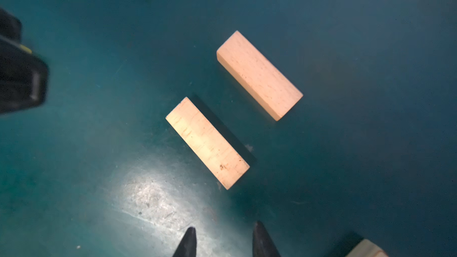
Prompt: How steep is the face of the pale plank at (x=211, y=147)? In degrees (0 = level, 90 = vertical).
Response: 2 degrees

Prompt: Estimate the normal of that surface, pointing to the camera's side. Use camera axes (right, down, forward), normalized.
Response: [0.02, -0.18, -0.98]

